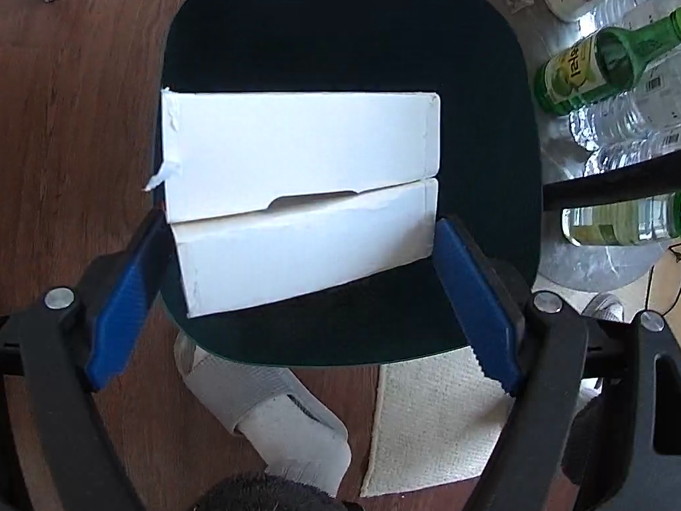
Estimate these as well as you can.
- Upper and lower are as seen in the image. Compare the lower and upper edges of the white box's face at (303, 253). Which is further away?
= The lower edge
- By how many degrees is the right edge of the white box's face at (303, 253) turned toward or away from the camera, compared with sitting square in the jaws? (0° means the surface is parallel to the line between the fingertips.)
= 21 degrees away from the camera
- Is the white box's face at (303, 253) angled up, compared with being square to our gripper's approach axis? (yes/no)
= Yes
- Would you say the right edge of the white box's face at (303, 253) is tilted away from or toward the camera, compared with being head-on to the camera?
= Away from the camera
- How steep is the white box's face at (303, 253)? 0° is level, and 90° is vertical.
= 22 degrees
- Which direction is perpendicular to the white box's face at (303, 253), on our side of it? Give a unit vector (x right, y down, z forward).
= [0.45, 0.35, -0.82]
